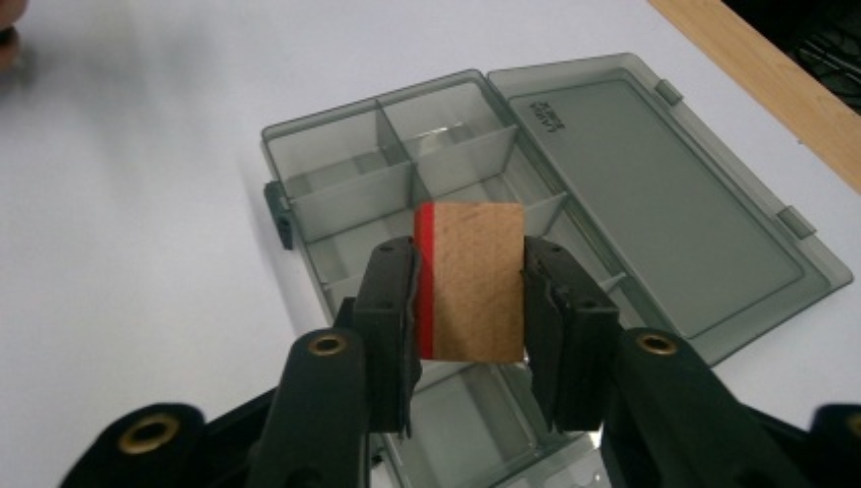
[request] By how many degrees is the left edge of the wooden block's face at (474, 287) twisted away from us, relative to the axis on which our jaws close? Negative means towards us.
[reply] -2
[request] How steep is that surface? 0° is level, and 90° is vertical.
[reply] 31 deg
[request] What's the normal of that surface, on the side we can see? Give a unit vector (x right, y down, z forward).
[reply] x=0.04, y=0.05, z=-1.00
